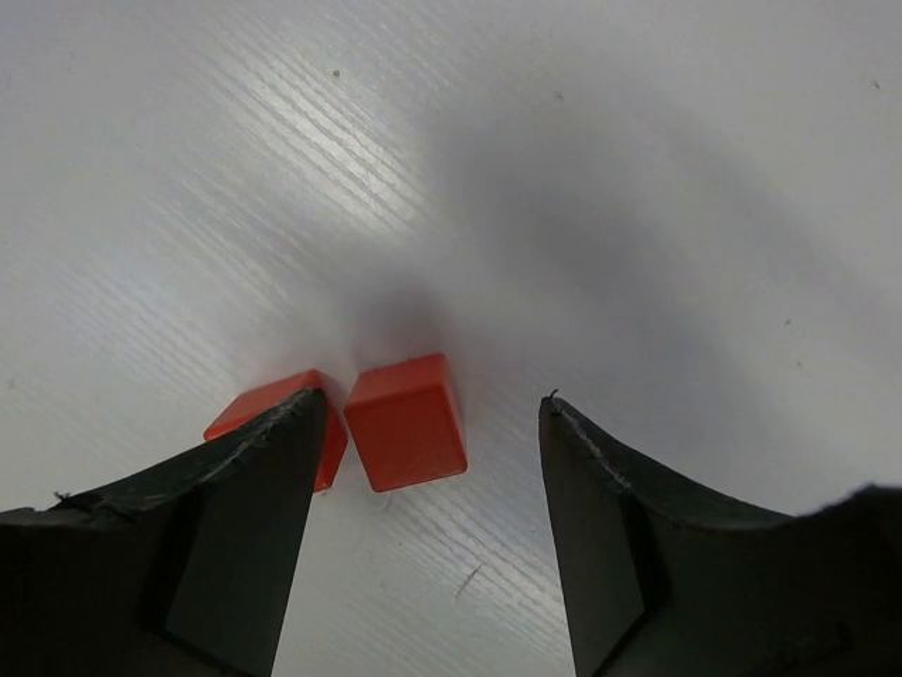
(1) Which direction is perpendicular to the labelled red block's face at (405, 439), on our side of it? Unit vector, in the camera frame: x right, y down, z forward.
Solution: x=0.02, y=0.25, z=-0.97
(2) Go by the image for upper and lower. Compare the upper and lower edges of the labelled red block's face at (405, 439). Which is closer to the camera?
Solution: upper
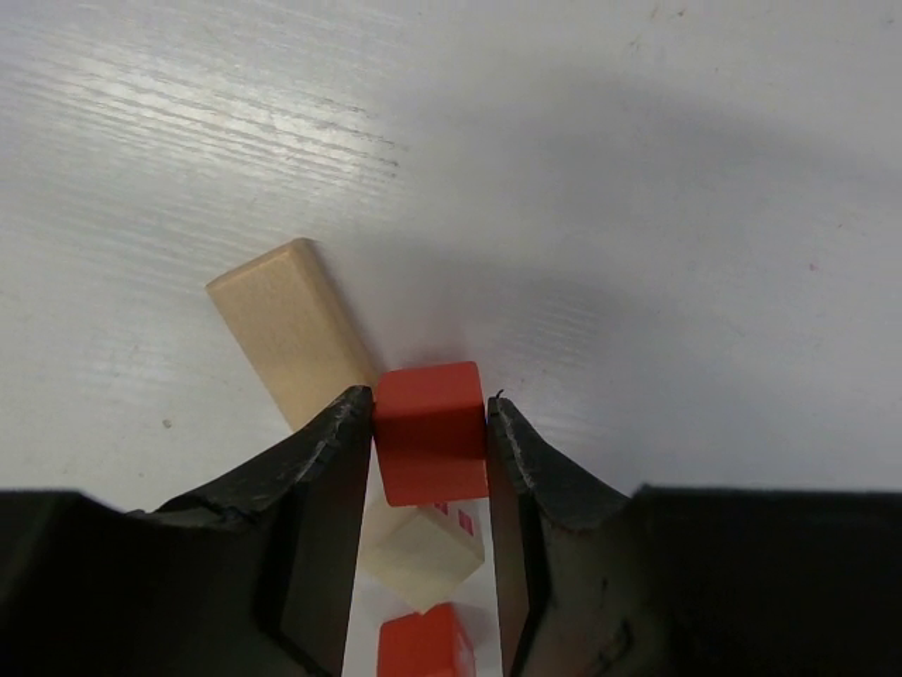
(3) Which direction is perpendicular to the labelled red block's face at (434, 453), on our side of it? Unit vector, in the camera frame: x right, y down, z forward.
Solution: x=0.04, y=0.35, z=-0.94
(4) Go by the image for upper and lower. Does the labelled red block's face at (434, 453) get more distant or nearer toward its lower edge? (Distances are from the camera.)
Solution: more distant
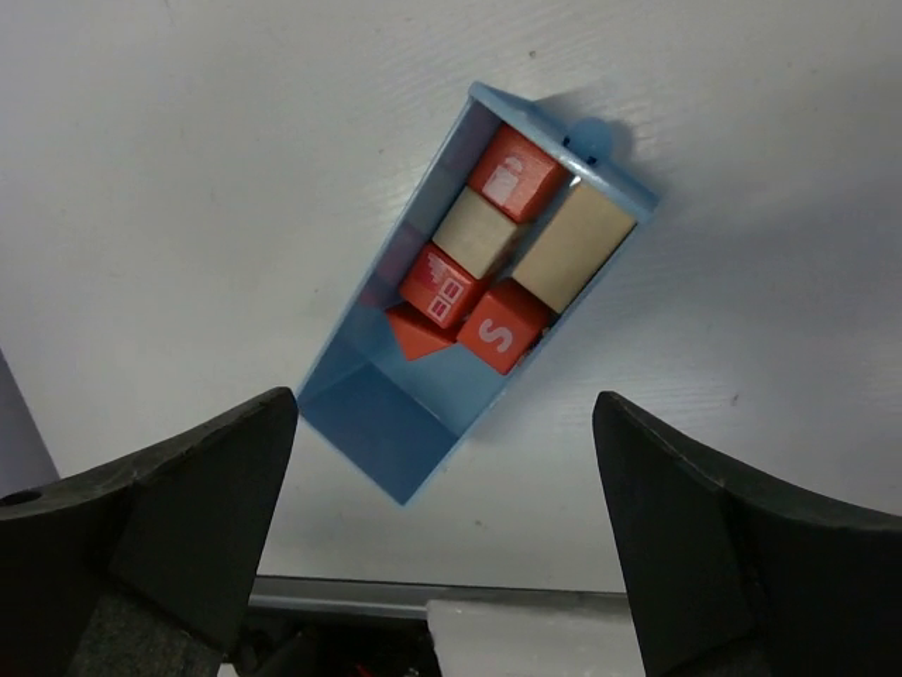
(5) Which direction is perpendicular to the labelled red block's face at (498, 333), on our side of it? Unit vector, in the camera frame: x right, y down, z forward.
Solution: x=-0.38, y=0.26, z=-0.89
